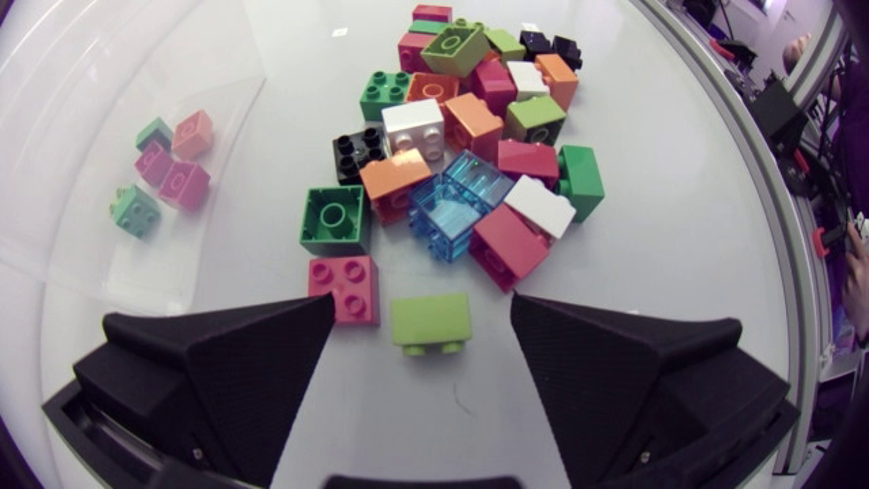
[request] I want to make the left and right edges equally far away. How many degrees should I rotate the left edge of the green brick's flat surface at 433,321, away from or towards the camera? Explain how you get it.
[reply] Normal (right, down, forward): x=-0.01, y=-0.36, z=-0.93
Result: Turn it 1 deg towards the camera.
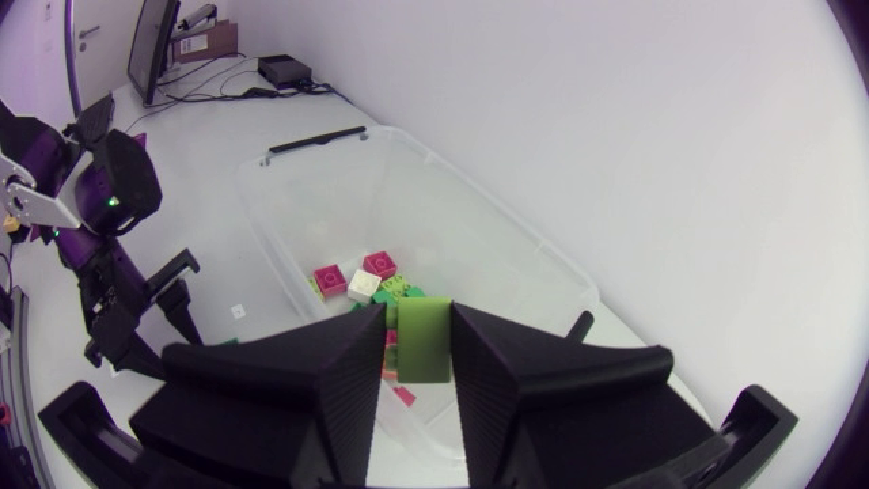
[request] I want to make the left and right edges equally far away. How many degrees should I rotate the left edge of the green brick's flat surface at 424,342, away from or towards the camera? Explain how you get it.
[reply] Normal (right, down, forward): x=0.05, y=-0.03, z=-1.00
Result: Turn it 1 deg away from the camera.
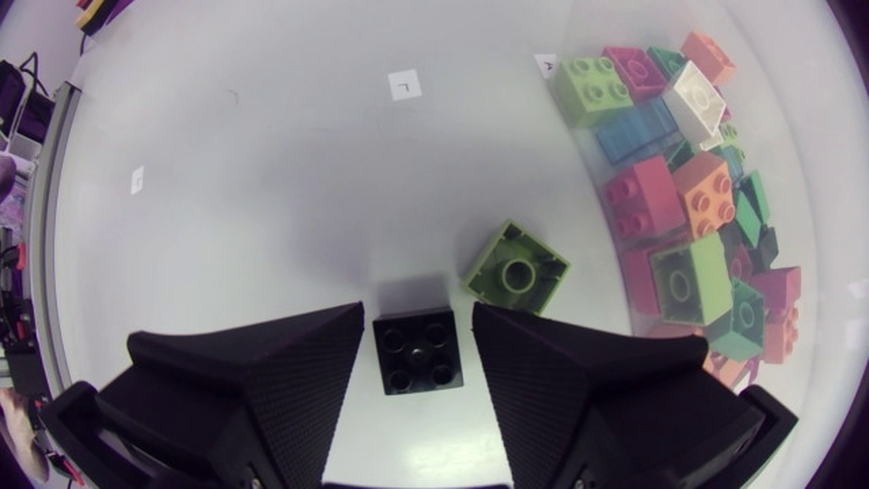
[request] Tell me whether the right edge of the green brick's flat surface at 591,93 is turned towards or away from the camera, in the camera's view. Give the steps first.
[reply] Normal (right, down, forward): x=-0.96, y=0.28, z=0.02
Result: Towards.
